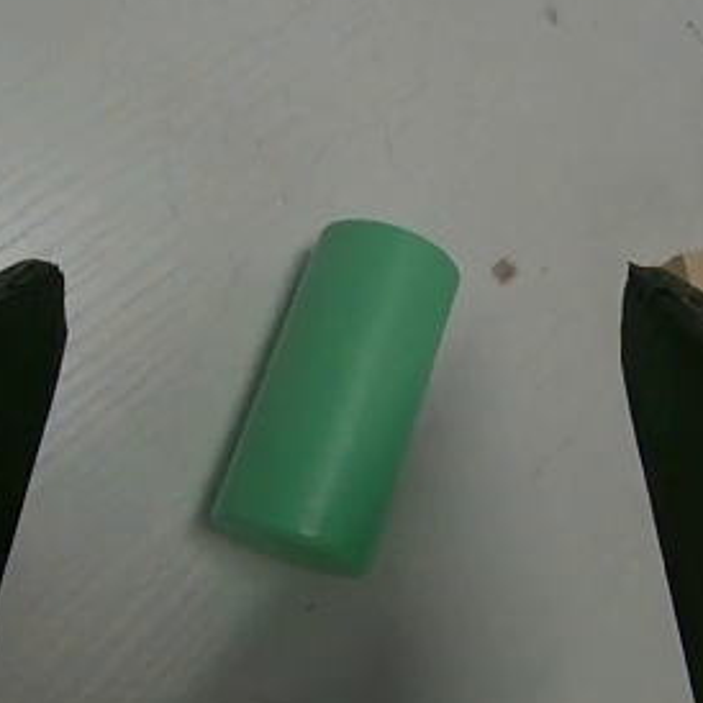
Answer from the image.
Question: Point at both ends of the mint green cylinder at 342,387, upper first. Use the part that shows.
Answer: 395,225 and 286,560

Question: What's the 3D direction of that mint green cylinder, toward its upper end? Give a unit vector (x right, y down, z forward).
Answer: (0.30, -0.91, 0.29)

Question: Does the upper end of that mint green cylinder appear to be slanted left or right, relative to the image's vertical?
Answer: Right.

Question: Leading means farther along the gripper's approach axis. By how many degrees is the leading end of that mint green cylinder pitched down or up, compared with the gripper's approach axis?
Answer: 11 deg up.

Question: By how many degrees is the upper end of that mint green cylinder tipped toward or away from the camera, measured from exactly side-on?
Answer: 15 deg away.

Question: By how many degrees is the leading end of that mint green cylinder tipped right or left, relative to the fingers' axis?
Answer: 17 deg right.

